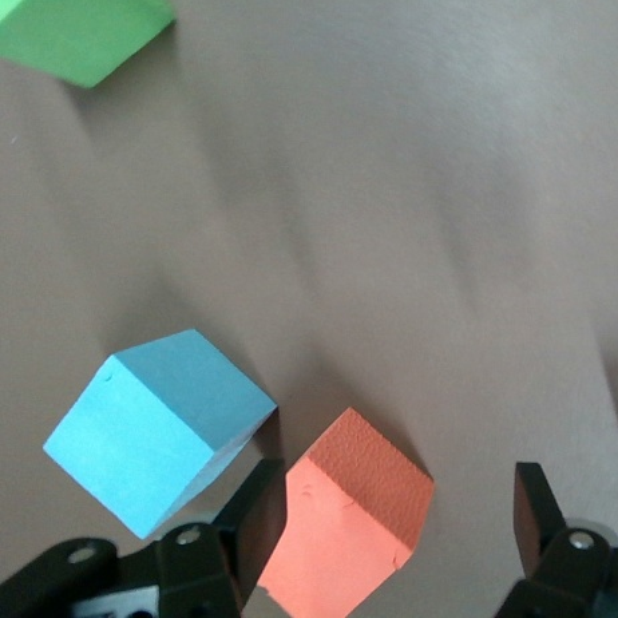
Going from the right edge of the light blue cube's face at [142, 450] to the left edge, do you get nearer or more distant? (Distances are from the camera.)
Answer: more distant
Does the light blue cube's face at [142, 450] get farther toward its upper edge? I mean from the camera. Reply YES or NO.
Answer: NO
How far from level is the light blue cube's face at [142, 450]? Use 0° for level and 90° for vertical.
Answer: 1 deg
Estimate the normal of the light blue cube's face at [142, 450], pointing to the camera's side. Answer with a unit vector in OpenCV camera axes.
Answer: (-0.36, 0.14, -0.92)
